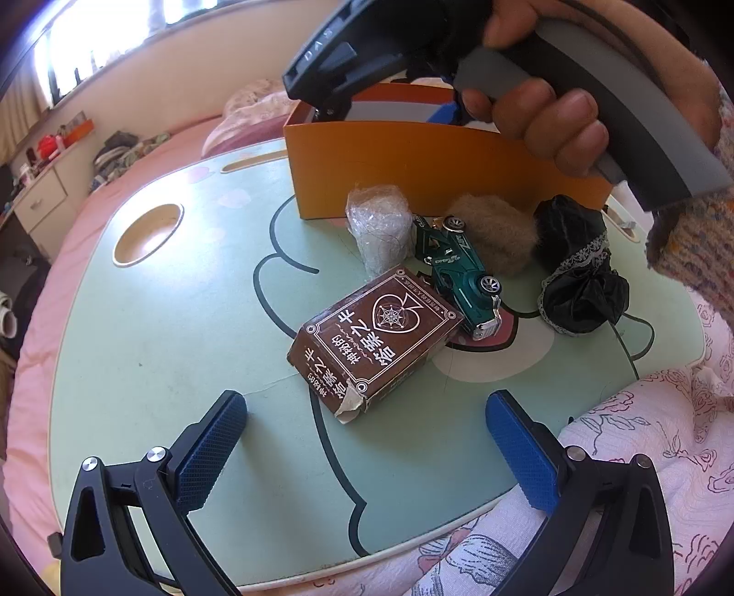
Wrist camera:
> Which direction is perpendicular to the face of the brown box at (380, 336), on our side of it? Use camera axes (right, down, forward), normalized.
[0.08, -0.59, -0.80]
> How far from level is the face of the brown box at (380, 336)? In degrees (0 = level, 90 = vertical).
5 degrees
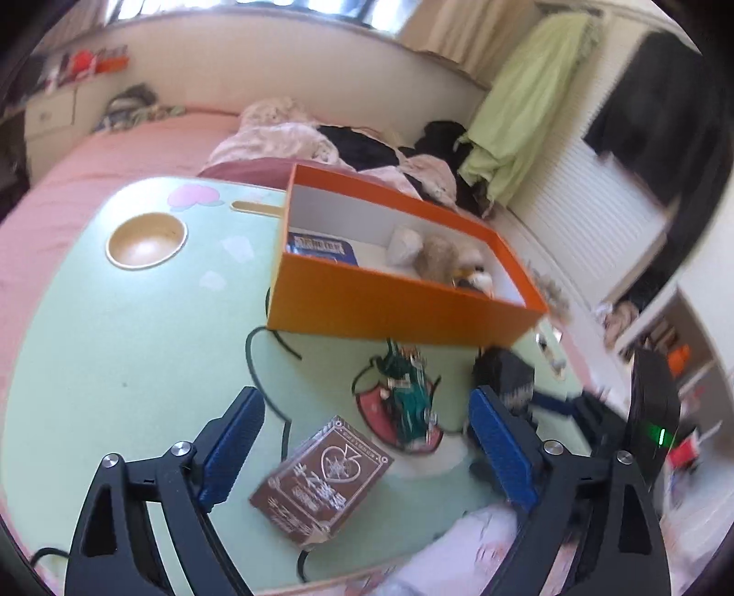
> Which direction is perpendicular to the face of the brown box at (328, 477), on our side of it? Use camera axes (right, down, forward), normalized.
[0.28, -0.79, -0.55]
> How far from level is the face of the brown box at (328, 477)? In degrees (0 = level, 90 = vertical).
12 degrees
